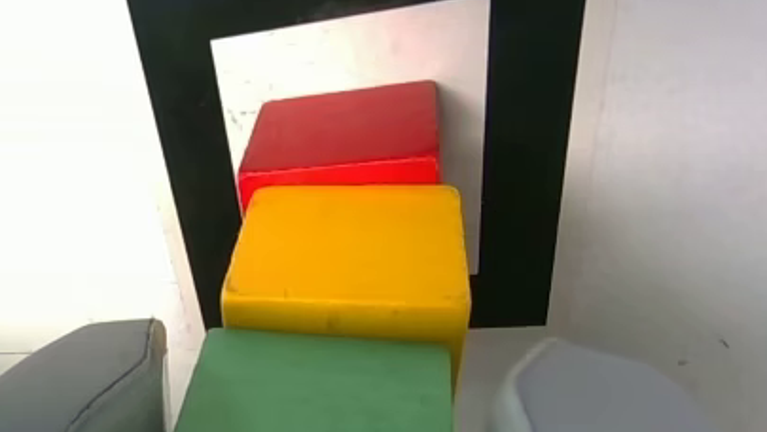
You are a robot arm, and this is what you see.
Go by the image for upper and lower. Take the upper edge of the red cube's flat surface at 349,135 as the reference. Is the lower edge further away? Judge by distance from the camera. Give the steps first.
Normal (right, down, forward): (-0.06, -0.87, -0.48)
Result: no
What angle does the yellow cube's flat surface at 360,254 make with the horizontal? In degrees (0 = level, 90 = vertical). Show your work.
Normal (right, down, forward): (0.02, -0.86, -0.50)
Up: (-0.01, 0.48, -0.88)
Result: 88 deg
